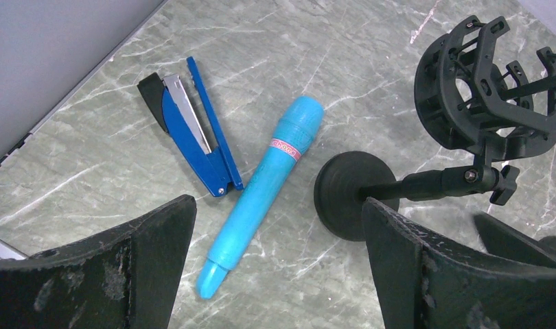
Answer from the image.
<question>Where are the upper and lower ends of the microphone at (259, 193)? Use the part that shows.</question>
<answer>(314, 99) and (200, 296)</answer>
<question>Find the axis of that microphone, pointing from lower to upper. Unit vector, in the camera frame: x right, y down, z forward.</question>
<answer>[0.49, -0.85, 0.18]</answer>
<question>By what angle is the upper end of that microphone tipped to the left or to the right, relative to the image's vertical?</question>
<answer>right by 30°</answer>
